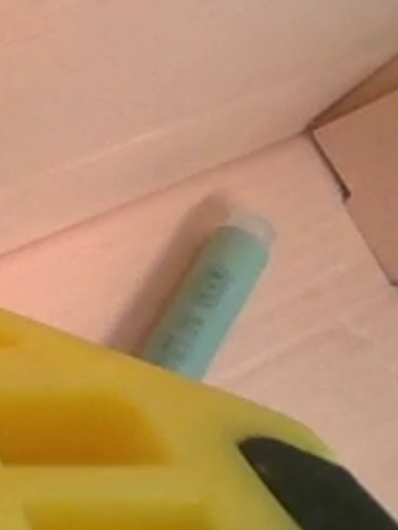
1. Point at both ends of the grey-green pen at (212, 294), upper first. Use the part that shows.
(259, 217) and (164, 373)
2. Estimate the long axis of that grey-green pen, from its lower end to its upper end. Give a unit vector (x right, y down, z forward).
x=0.47, y=-0.73, z=0.49
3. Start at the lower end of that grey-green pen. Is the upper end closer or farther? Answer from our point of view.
Farther.
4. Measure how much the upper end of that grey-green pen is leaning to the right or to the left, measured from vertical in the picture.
To the right by 31°.
